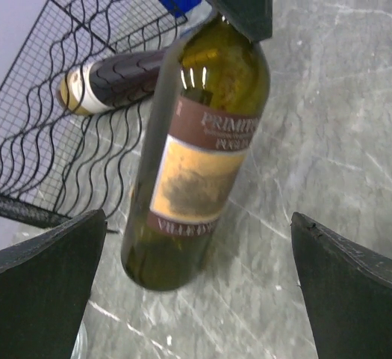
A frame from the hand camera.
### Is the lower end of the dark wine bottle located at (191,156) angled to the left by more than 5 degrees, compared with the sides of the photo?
Yes.

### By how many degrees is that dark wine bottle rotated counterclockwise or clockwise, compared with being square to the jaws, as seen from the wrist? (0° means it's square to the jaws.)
Clockwise by 18 degrees.

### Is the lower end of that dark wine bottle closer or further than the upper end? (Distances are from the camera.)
Further.

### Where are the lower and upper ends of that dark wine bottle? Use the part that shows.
(152,290) and (232,17)

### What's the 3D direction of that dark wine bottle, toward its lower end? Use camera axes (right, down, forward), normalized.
(-0.27, 0.86, 0.44)

